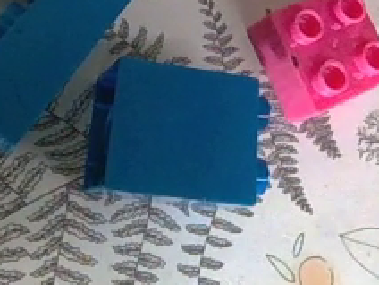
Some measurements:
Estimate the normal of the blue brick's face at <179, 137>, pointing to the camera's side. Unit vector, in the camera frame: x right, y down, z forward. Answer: (0.30, -0.06, -0.95)
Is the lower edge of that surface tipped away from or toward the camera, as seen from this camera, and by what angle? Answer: Toward the camera by 4 deg.
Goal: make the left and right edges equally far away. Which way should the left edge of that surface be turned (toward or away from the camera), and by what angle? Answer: Turn it away from the camera by 17 deg.
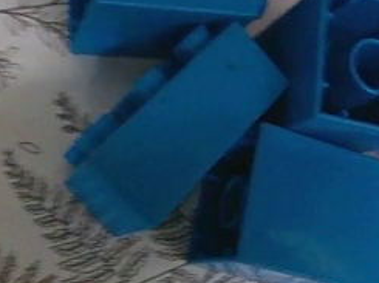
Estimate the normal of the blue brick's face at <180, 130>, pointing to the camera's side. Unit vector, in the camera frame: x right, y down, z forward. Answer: (0.32, -0.20, -0.93)
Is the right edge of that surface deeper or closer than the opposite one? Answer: Deeper.
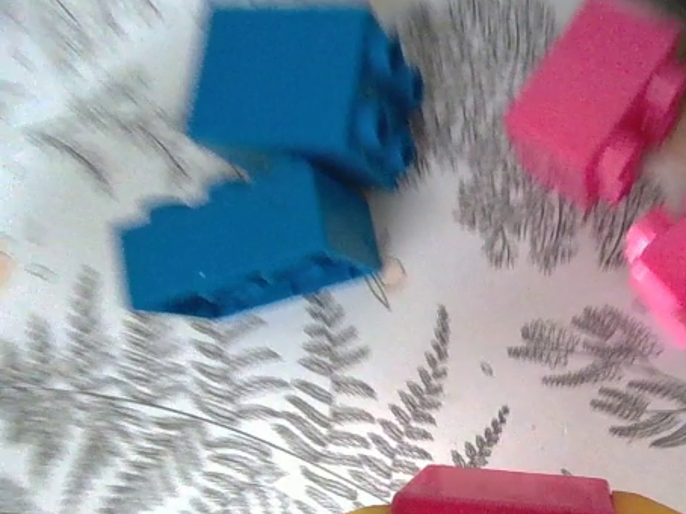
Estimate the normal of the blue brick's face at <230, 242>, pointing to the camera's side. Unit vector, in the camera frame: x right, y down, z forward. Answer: (-0.42, -0.19, -0.89)
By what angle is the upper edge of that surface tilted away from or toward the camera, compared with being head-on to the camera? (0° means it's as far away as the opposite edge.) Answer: Away from the camera by 15 deg.
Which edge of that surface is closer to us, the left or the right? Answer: The right edge.
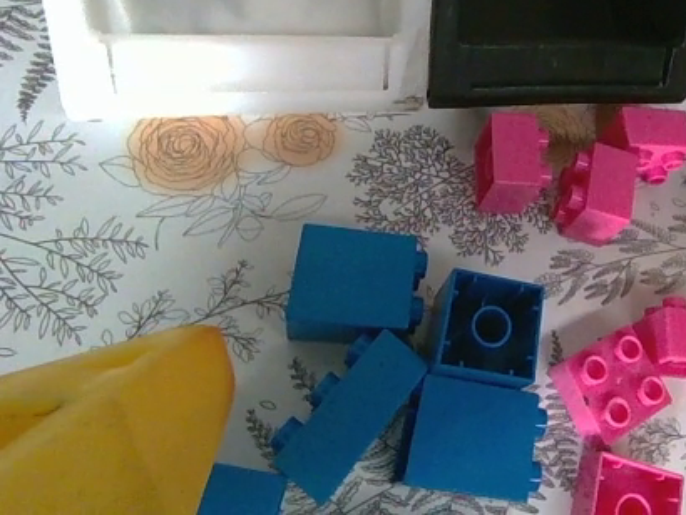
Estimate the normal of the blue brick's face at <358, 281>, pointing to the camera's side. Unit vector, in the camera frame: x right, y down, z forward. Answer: (0.03, -0.30, -0.95)
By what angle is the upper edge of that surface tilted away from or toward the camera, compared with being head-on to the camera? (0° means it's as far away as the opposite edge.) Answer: Away from the camera by 16 deg.
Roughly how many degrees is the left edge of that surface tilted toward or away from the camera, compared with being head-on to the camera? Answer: Toward the camera by 3 deg.
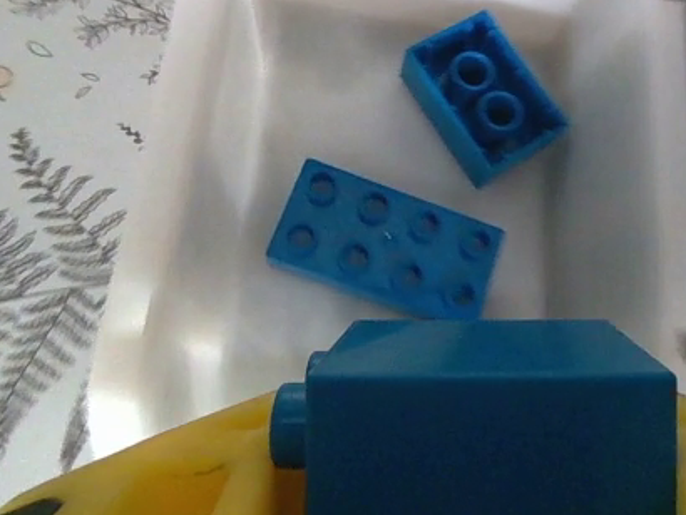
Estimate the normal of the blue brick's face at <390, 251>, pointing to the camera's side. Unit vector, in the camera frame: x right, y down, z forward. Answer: (0.03, -0.17, -0.98)
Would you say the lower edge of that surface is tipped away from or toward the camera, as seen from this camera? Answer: Toward the camera.
